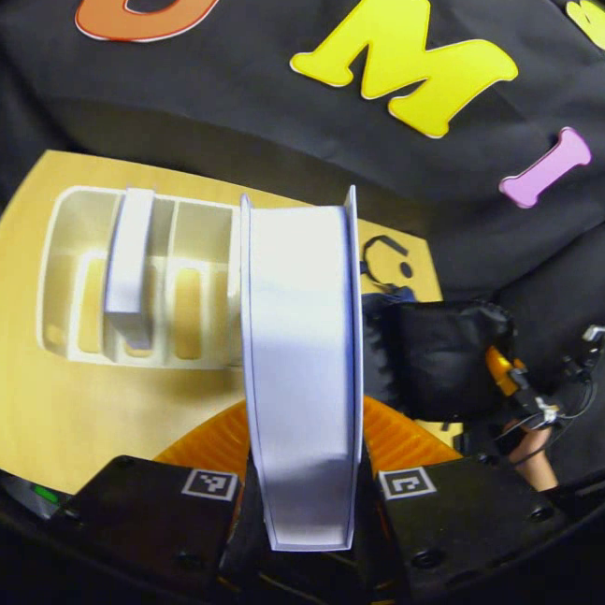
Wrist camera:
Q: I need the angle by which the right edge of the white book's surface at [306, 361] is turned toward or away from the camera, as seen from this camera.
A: Away by 3 degrees
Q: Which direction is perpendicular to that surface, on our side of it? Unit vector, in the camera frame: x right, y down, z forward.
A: [0.03, -0.07, -1.00]
